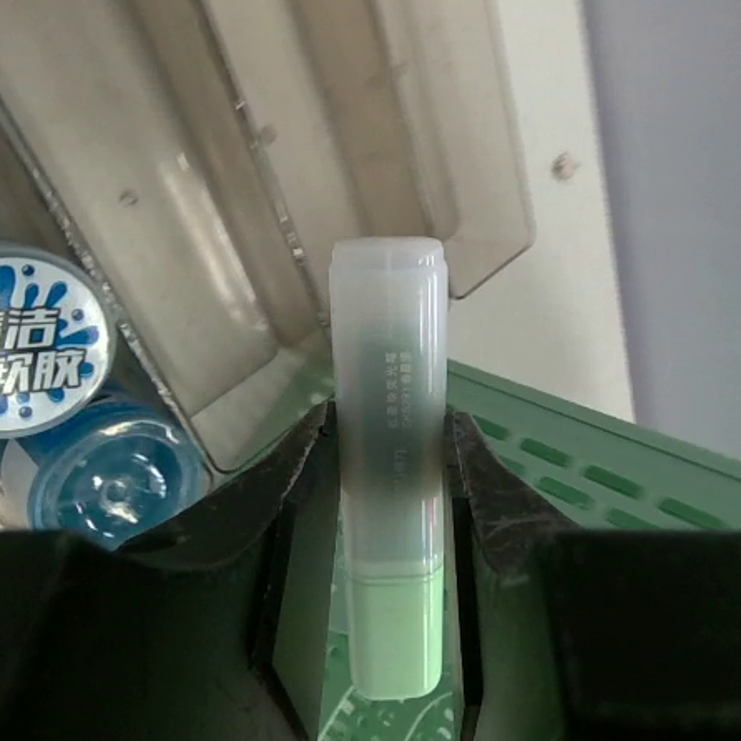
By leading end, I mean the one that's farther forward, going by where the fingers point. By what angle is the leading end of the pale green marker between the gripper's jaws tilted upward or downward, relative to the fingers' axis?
up by 56 degrees
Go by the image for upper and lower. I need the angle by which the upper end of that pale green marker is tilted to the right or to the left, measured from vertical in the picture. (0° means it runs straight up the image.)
left by 2 degrees
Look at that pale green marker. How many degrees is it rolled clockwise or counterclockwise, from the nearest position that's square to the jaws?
CCW by 1 degree
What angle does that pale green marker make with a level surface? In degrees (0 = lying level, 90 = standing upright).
4 degrees
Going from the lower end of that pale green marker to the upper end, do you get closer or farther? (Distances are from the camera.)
closer
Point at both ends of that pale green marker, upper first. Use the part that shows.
(385, 238) and (398, 698)
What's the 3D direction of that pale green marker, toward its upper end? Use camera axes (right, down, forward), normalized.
(-0.04, -0.95, -0.32)
